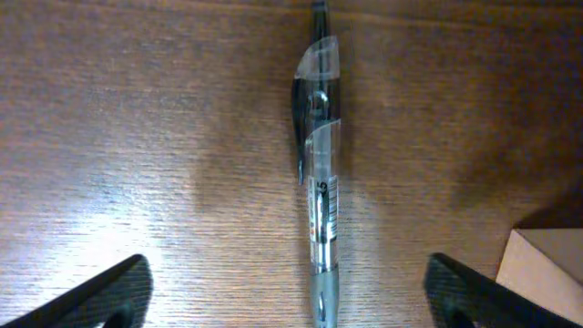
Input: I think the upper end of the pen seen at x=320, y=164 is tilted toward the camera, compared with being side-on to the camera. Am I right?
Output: Yes
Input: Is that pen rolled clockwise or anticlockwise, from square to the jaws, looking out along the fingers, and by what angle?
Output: 5° anticlockwise
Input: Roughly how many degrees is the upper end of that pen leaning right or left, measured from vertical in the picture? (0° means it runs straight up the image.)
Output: 2° left
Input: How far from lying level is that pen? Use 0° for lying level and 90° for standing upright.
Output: 2°
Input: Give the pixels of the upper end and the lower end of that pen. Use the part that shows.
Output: x=313, y=1 and x=327, y=327
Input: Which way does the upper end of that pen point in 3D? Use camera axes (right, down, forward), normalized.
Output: x=-0.07, y=-0.94, z=-0.33
